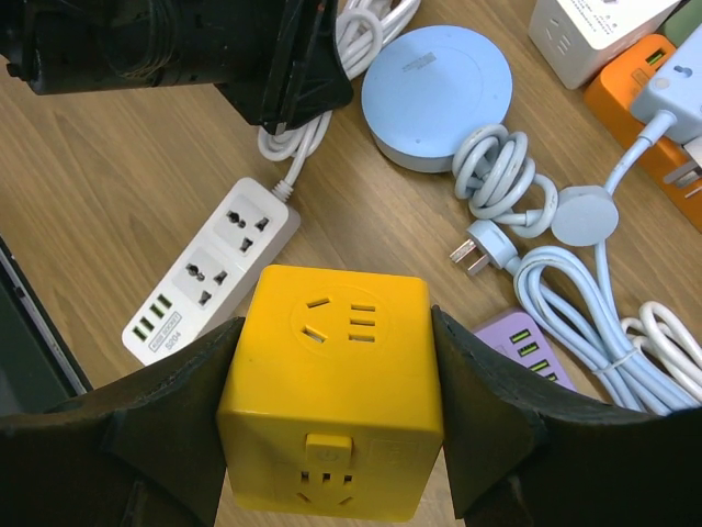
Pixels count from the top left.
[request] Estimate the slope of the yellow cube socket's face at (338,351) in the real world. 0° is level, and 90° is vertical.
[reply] 45 degrees
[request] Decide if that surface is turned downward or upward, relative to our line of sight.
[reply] upward
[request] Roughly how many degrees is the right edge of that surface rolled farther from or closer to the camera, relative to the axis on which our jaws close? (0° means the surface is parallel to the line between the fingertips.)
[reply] farther from the camera by 5 degrees
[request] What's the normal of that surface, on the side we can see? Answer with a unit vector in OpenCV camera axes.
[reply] x=0.07, y=-0.74, z=-0.67
